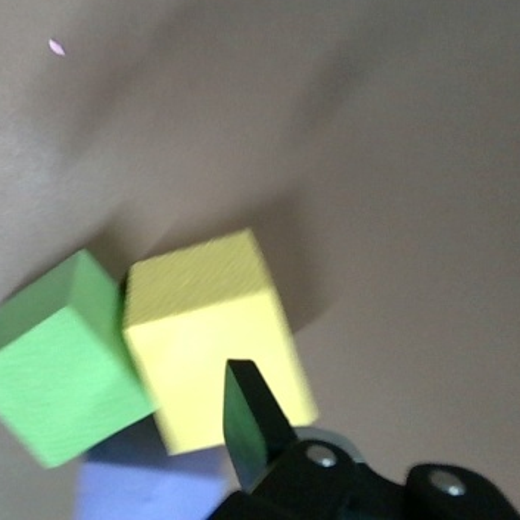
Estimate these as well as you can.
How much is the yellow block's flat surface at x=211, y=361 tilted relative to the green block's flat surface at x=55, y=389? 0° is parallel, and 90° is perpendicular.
1°

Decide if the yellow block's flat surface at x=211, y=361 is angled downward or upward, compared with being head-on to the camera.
Downward

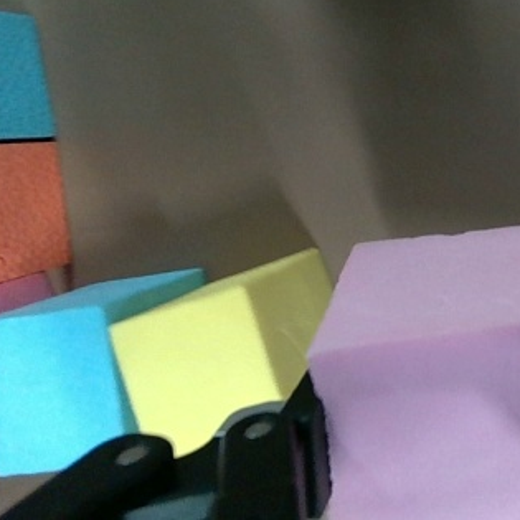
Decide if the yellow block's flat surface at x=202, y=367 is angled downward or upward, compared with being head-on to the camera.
Downward

